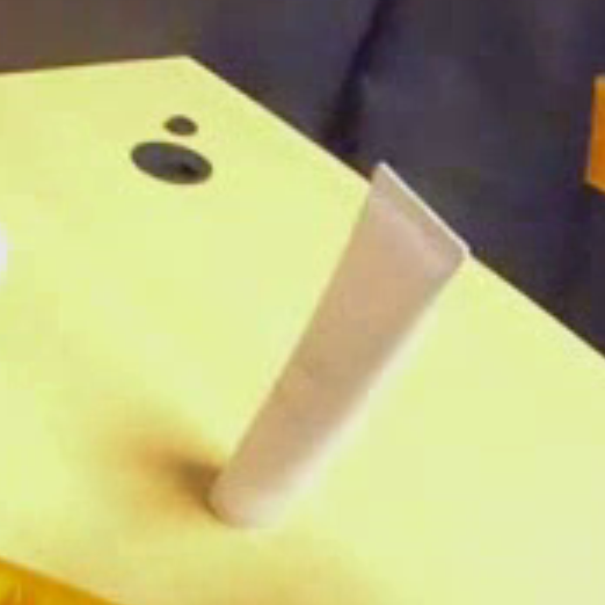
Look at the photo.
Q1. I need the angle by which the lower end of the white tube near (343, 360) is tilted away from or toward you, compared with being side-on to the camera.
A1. Away by 34°.

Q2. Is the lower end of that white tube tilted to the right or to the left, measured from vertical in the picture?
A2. Left.

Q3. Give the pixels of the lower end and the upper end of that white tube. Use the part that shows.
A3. (229, 520) and (439, 192)

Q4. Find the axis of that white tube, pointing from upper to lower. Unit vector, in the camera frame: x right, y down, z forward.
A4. [-0.39, 0.76, 0.52]

